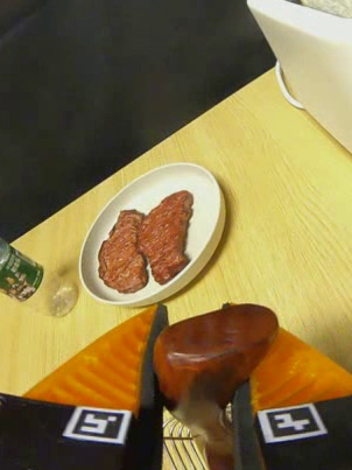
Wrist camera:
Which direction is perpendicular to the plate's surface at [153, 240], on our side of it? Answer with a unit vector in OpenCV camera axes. (-0.56, -0.49, -0.66)
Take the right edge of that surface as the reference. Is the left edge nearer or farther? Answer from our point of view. farther
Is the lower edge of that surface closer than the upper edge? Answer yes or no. yes
